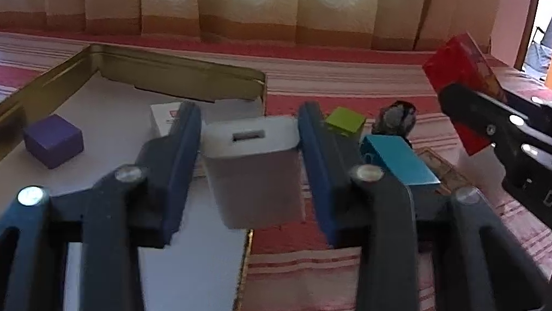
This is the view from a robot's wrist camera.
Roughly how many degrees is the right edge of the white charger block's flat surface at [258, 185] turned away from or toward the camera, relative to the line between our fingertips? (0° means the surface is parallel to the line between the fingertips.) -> 1 deg away
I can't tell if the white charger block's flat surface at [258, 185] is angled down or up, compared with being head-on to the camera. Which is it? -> down
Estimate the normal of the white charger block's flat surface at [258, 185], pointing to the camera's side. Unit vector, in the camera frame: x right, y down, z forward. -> [0.10, 0.58, -0.81]
